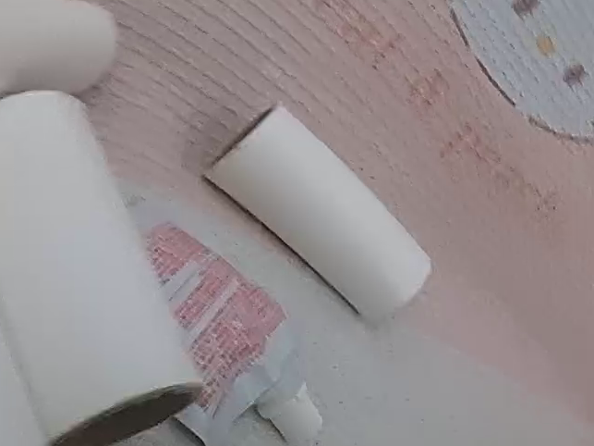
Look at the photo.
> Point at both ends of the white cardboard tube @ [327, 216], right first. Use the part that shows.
[410, 300] and [238, 140]
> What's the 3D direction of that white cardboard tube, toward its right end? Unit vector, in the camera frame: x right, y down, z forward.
x=0.70, y=0.67, z=0.27
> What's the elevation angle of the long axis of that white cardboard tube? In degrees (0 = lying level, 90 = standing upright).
3 degrees
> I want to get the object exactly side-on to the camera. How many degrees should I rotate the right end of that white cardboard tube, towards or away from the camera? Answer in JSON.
{"turn": "towards", "degrees": 18}
